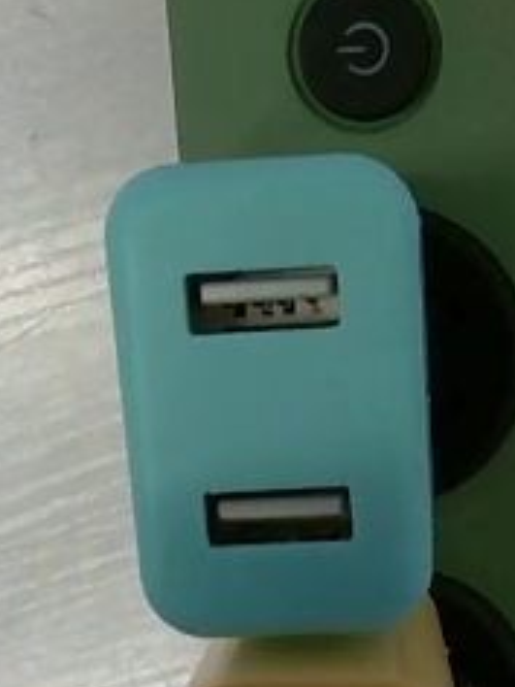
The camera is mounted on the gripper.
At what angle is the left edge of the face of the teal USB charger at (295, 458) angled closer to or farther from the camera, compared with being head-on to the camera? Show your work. Normal (right, down, forward): [-0.09, 0.19, -0.98]
Result: Farther by 4°
